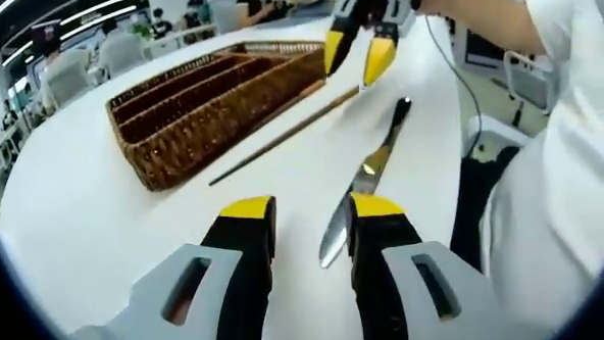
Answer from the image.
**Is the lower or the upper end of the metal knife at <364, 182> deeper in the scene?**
Upper

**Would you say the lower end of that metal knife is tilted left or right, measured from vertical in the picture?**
Left

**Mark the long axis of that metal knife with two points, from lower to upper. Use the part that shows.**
<310, 260> and <408, 97>

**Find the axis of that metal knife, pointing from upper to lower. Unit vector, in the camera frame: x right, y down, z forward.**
[-0.59, 0.62, -0.52]

